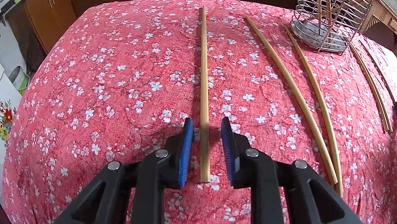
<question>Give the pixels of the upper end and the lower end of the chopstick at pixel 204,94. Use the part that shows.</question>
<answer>204,5 and 205,183</answer>
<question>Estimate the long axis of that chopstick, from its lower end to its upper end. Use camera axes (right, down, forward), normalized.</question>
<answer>(0.01, -0.88, 0.47)</answer>
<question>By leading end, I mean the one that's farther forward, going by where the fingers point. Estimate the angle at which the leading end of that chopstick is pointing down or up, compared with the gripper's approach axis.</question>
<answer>36 degrees up</answer>
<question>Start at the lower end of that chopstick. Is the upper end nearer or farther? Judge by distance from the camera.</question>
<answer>farther</answer>
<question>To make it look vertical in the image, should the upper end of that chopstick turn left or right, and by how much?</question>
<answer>0 degrees</answer>
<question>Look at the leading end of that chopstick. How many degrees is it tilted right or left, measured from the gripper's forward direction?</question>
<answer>1 degree left</answer>
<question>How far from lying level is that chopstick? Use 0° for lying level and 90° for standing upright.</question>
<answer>0 degrees</answer>
